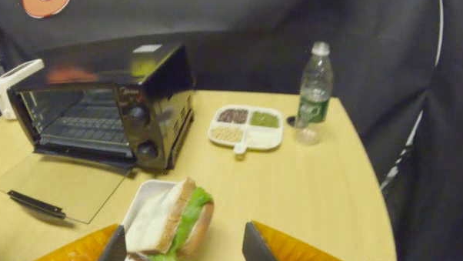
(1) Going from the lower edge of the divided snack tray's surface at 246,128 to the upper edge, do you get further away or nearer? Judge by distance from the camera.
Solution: Further away.
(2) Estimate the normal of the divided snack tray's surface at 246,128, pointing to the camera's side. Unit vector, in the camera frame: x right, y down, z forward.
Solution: x=0.04, y=-0.81, z=-0.59
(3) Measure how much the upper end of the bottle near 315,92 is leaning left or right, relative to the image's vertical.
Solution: 11° right.
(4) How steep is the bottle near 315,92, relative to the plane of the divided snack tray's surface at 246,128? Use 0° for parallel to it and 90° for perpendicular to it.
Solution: 81°.
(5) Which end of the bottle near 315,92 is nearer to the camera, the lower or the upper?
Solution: Upper.
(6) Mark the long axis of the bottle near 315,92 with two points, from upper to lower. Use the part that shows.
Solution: 322,41 and 302,142
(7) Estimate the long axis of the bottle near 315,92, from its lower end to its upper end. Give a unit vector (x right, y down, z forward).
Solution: x=0.09, y=-0.88, z=-0.46
